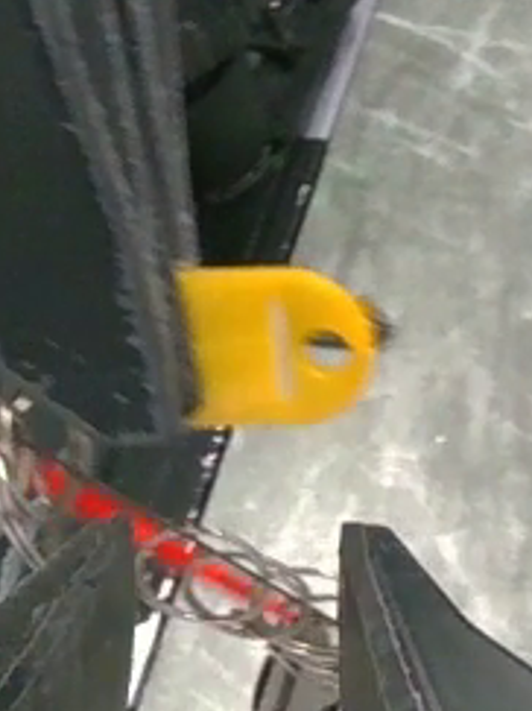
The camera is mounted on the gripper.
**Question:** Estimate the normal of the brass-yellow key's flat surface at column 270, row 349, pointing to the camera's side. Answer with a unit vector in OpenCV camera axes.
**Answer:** x=-0.15, y=0.35, z=-0.92

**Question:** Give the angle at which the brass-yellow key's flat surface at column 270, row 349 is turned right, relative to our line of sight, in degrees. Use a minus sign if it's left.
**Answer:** -9

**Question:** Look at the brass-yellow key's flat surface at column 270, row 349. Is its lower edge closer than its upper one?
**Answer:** Nope.

